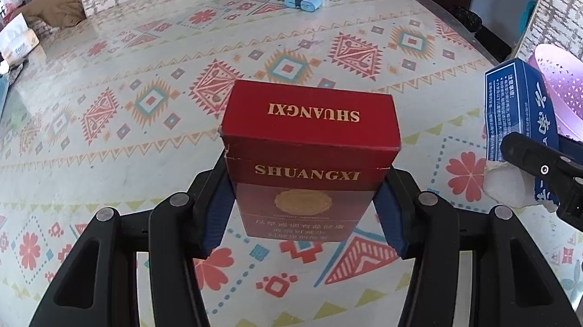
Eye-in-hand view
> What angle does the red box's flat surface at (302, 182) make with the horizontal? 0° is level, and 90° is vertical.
86°
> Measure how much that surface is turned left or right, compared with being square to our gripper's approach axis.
left by 3°
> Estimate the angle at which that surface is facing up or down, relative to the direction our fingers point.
down by 23°
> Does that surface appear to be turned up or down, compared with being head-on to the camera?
down
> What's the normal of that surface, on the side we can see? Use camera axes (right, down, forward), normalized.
(-0.07, 0.83, -0.55)
